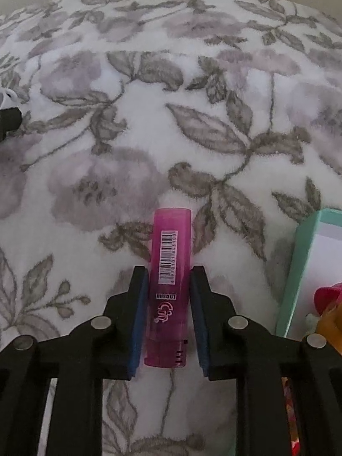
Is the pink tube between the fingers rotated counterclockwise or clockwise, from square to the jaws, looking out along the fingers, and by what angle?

1 deg clockwise

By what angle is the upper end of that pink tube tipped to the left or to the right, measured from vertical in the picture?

1 deg to the right

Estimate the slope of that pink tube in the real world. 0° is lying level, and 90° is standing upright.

1 deg

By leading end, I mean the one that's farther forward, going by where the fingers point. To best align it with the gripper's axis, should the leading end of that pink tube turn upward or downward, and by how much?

turn it 56 deg downward

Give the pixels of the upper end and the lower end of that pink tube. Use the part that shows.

169,207 and 167,367

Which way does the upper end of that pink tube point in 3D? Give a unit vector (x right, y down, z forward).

x=0.01, y=-0.97, z=0.24

